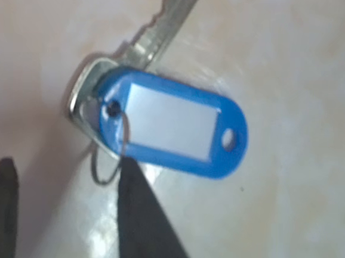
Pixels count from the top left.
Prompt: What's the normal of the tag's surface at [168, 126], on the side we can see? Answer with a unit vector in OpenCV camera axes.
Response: x=0.50, y=0.28, z=-0.82

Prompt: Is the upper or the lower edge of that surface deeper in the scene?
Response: lower

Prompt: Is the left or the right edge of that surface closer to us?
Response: left

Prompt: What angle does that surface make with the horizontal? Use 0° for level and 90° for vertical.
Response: 4°

